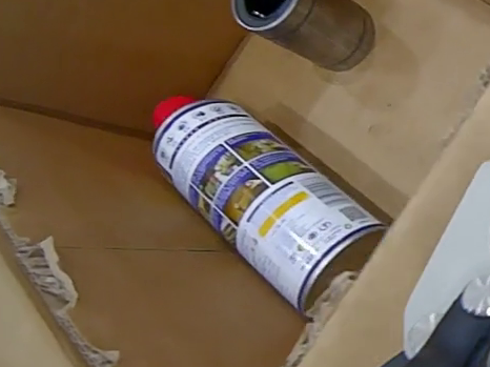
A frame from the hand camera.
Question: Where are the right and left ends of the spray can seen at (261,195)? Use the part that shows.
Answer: (349,276) and (163,101)

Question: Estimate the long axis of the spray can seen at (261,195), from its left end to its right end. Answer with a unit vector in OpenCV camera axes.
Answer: (0.49, 0.55, -0.67)

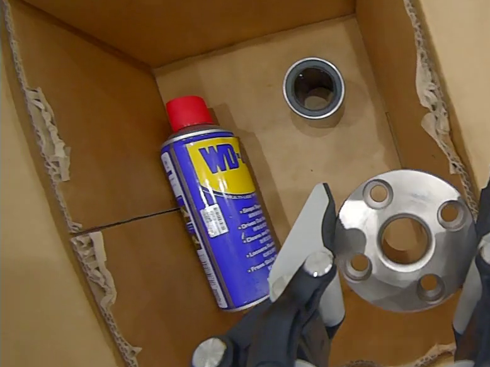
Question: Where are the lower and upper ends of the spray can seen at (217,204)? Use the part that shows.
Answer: (252,306) and (183,96)

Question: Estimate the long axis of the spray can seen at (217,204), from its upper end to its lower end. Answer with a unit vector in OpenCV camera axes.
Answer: (0.28, 0.96, -0.06)

